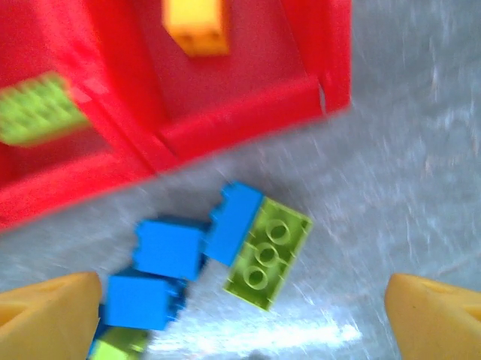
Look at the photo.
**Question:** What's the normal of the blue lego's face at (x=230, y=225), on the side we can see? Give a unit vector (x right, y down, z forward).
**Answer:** x=-0.11, y=0.01, z=-0.99

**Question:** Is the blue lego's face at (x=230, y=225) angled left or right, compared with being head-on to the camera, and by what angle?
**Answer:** Left by 8 degrees

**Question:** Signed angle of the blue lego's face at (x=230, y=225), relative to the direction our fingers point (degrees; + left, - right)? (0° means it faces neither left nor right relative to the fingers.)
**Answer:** 6

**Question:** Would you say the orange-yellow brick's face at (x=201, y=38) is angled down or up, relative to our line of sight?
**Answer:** Down

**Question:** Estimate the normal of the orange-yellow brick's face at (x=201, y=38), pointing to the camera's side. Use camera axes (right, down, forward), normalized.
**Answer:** x=0.04, y=1.00, z=-0.05

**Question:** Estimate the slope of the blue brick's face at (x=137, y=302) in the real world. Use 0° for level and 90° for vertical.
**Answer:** 1 degree

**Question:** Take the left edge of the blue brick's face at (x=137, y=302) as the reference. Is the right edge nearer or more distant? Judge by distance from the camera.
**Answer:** Nearer

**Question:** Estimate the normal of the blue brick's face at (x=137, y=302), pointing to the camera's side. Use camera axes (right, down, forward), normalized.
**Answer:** x=-0.12, y=0.01, z=-0.99

